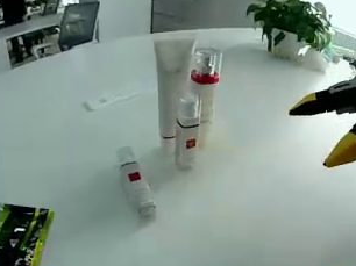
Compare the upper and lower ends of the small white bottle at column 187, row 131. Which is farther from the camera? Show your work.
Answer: Ends: lower column 184, row 168; upper column 189, row 94
Axis, upper to lower (right, down, forward): (-0.04, 0.87, 0.50)
Result: The lower end
